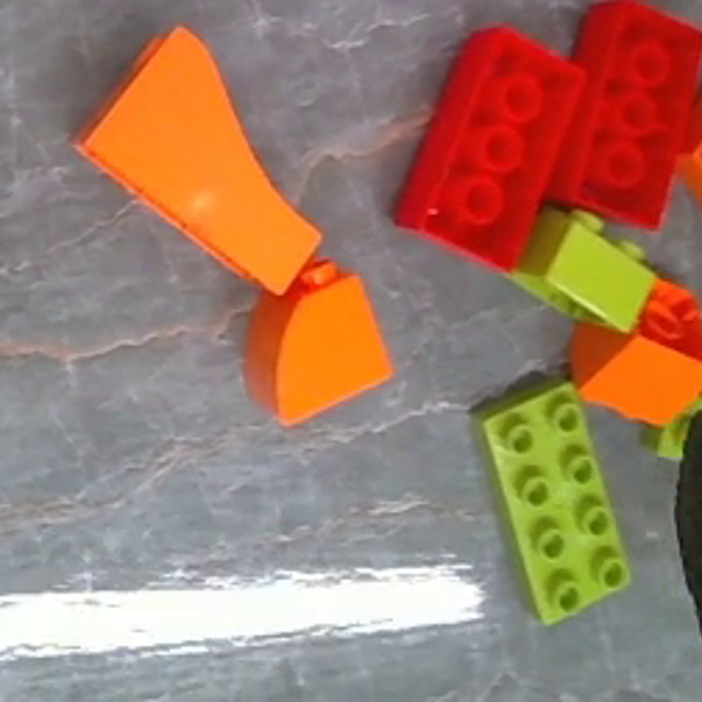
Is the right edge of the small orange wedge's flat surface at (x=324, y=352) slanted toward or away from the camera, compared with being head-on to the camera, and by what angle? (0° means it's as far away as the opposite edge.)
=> Away from the camera by 19°
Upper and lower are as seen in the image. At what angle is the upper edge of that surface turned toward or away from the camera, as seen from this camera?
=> Toward the camera by 10°
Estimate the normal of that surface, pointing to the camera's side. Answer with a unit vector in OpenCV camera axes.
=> [0.34, 0.17, -0.92]
